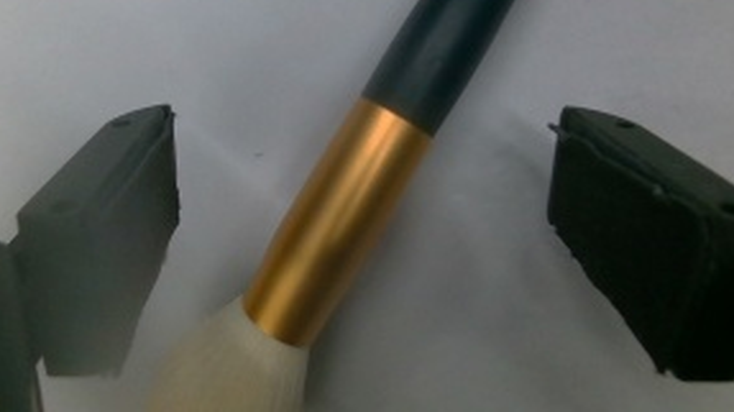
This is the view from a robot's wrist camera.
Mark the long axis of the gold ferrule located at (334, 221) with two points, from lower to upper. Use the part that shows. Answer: (268, 334) and (396, 114)
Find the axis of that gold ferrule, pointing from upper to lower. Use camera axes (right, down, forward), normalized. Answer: x=-0.50, y=0.86, z=0.05
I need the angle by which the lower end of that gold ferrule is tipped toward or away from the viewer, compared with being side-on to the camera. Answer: 6 degrees away from the viewer
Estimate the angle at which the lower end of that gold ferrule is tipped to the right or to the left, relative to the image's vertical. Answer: 30 degrees to the left
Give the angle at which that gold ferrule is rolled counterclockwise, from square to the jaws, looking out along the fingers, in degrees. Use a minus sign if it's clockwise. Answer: -32
